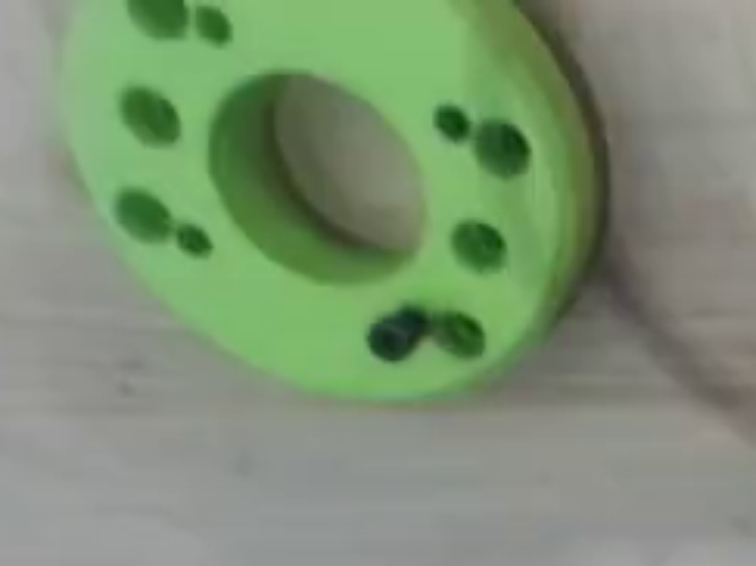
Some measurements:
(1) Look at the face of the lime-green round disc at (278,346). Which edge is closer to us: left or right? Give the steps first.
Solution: Normal (right, down, forward): [-0.41, 0.35, -0.84]
Result: right
